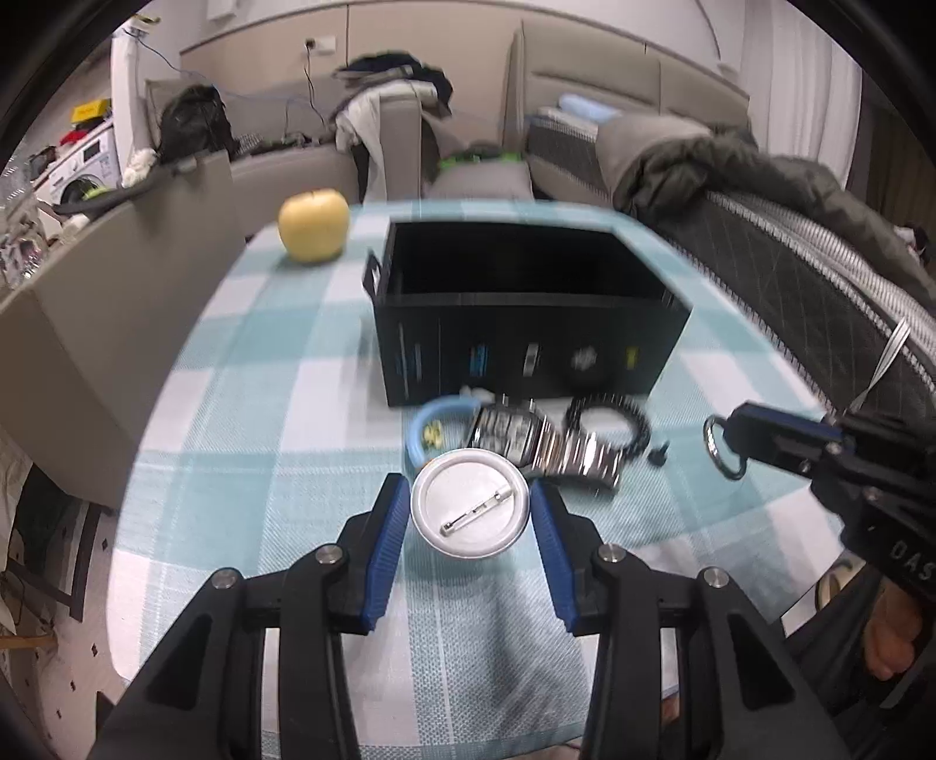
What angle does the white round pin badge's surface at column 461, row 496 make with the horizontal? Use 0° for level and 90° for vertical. 8°.
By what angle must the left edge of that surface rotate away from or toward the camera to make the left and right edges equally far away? Turn it 1° toward the camera.
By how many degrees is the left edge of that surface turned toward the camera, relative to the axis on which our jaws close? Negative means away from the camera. -1
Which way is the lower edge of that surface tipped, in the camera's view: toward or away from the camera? Toward the camera.
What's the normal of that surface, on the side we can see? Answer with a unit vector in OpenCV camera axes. (0.00, -0.61, -0.80)
